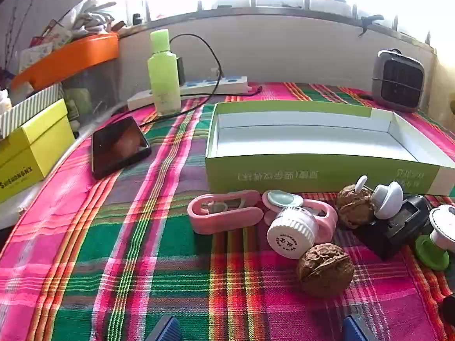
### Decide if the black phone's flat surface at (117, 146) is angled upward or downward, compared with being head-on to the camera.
Upward

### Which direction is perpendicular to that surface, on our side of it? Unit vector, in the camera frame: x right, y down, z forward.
(-0.08, -0.82, -0.57)

